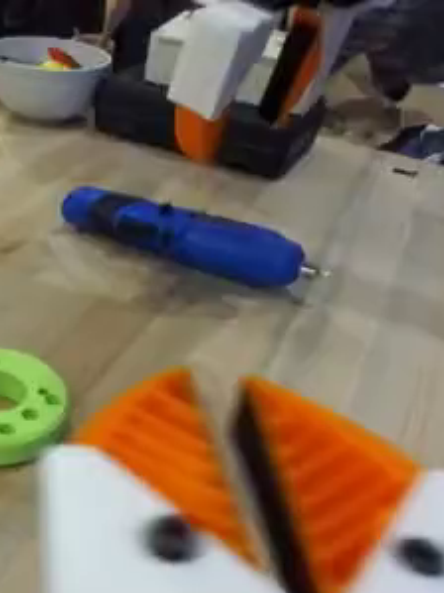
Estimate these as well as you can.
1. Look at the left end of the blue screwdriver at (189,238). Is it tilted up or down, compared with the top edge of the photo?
Up.
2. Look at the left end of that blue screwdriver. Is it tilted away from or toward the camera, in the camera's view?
Away from the camera.
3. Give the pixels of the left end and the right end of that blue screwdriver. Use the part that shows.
(63,202) and (322,276)
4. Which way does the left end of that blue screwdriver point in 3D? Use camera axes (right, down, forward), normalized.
[-0.93, -0.31, 0.21]
